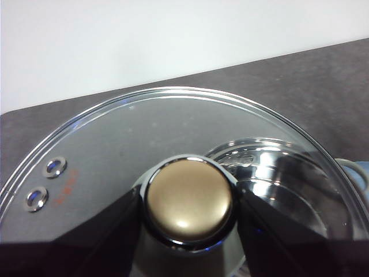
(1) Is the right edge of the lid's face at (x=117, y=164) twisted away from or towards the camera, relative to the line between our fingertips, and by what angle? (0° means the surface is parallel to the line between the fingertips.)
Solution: 0 degrees
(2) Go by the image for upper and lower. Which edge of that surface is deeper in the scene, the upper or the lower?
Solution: upper
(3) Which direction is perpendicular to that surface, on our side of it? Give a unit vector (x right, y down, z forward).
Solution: x=-0.03, y=-0.56, z=-0.83
